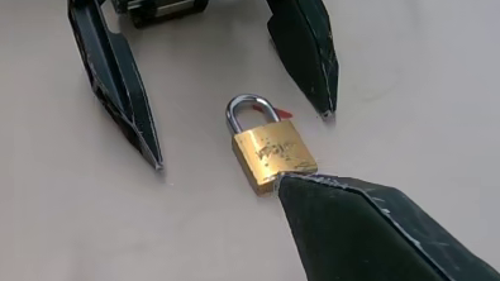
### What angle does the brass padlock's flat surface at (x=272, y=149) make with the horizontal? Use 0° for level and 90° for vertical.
5 degrees

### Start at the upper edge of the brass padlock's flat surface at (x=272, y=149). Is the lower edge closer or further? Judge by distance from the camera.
closer

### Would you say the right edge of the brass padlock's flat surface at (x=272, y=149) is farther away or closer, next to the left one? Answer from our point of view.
farther away

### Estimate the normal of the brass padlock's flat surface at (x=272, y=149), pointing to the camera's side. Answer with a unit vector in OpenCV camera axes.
[0.23, -0.49, -0.84]

